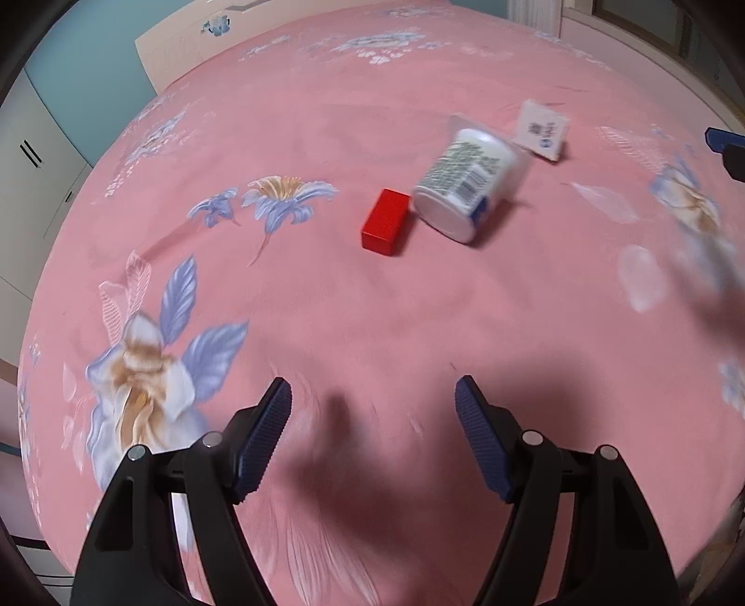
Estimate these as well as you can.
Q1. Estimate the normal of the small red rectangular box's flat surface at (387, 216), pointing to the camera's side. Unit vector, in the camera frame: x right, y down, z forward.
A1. [-0.07, -0.30, -0.95]

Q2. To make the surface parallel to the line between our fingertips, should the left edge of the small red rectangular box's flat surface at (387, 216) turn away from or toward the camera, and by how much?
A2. turn it 4° toward the camera

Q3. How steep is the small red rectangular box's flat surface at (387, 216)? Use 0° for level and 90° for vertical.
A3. 9°

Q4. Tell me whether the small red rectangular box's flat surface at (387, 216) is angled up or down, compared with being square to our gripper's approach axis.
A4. up

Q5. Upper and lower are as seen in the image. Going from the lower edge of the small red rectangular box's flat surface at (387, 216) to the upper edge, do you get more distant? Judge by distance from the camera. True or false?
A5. true

